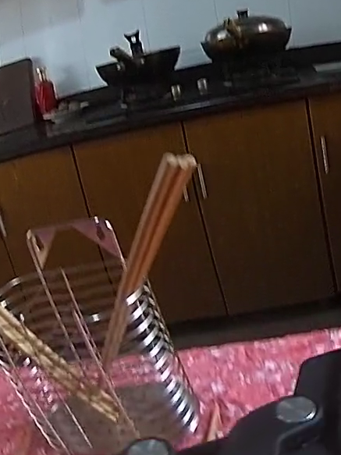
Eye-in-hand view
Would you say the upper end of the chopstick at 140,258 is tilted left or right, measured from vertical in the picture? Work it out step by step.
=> Ends: upper 185,153; lower 103,366
Result: Right.
